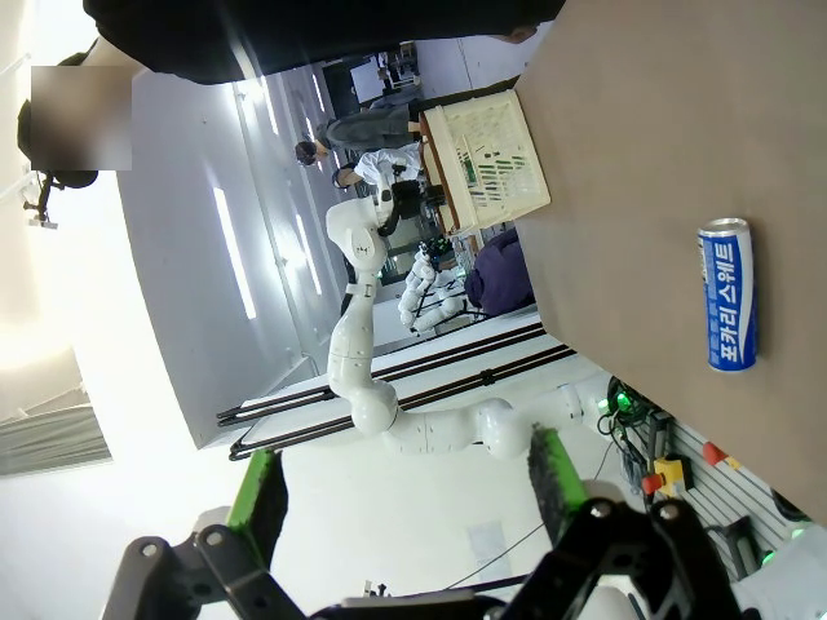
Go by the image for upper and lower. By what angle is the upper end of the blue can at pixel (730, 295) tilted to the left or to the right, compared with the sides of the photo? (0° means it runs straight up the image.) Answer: 5° to the left
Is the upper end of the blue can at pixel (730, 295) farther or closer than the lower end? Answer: closer
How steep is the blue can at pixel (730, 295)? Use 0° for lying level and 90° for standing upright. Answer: 2°
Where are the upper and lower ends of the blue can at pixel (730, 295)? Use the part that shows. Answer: (720, 218) and (733, 371)
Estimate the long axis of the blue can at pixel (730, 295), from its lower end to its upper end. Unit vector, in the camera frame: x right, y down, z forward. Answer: x=-0.30, y=-0.93, z=-0.24
